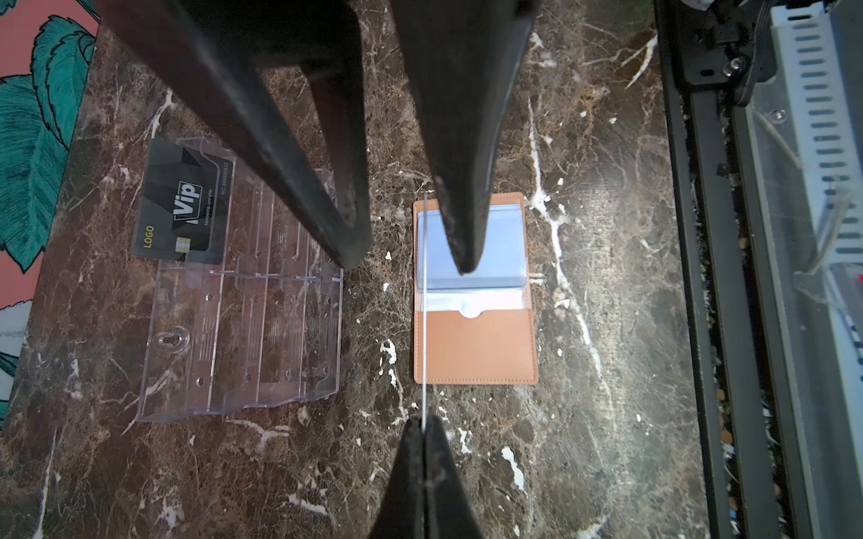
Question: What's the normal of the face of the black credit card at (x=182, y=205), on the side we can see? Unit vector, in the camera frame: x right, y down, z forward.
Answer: [0.69, -0.13, -0.71]

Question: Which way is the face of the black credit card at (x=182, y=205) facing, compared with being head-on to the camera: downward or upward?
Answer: Up.

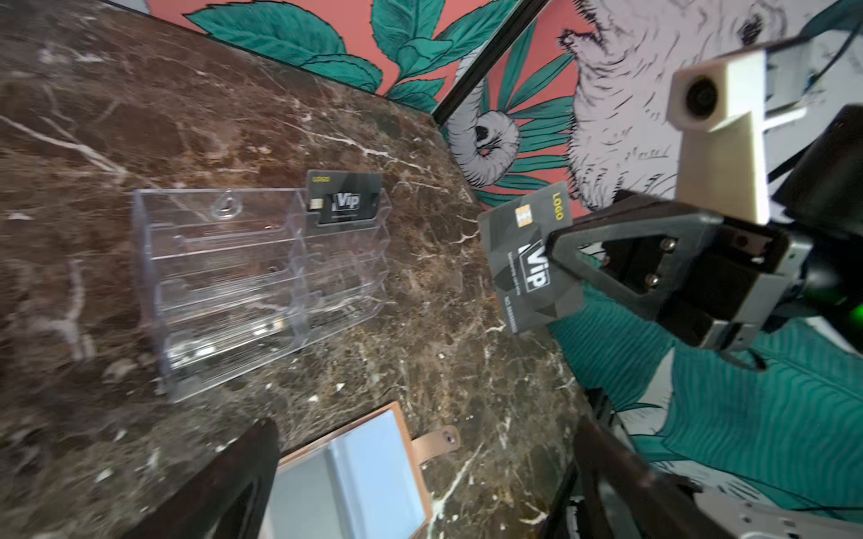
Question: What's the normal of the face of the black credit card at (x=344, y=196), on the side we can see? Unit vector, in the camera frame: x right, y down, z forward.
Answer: [0.77, 0.41, -0.50]

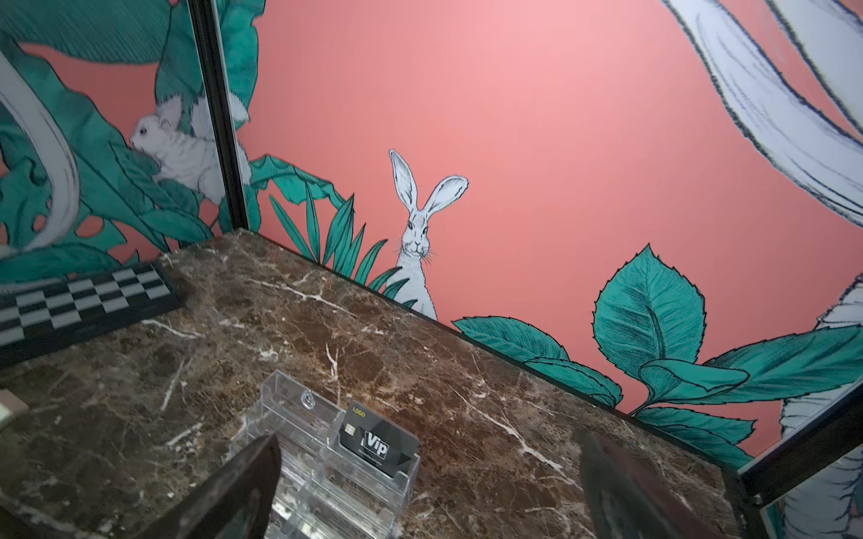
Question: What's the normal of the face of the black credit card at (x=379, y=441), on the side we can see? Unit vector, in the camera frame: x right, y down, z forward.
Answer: [-0.24, -0.17, -0.96]

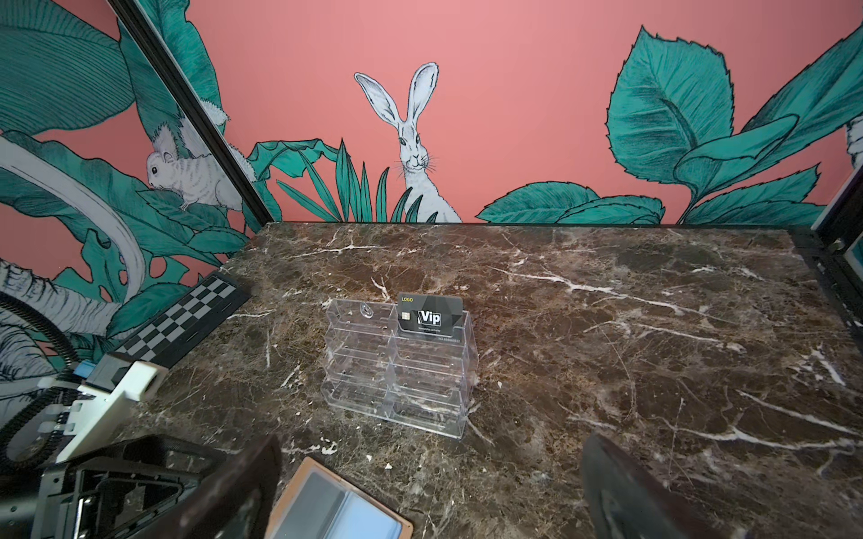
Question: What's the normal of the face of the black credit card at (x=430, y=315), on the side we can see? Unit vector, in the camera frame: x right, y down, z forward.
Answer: [-0.37, 0.11, -0.92]

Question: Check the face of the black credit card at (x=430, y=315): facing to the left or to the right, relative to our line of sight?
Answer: Left.

